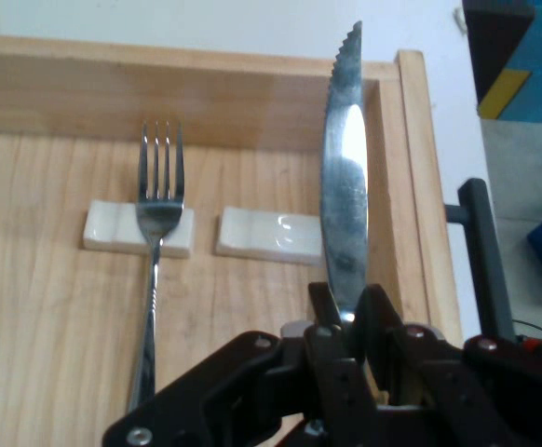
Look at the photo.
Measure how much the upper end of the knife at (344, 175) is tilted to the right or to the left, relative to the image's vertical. 0°
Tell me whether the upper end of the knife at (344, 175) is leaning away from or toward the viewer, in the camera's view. away
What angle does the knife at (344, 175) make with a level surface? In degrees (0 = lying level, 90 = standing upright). 21°
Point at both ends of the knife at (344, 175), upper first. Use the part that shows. (345, 22) and (345, 320)
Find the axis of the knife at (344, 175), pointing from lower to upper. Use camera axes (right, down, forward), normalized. [0.01, -1.00, 0.08]
